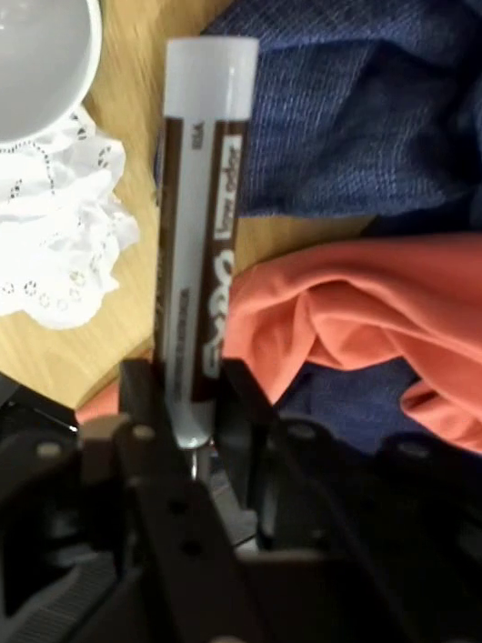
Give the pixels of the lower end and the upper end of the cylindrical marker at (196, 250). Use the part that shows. (180, 447) and (213, 36)
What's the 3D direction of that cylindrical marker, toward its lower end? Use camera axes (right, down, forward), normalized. [-0.10, 0.93, 0.34]
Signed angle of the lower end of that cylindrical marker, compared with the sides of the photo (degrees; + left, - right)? 5
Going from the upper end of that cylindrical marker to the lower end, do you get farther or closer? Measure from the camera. farther
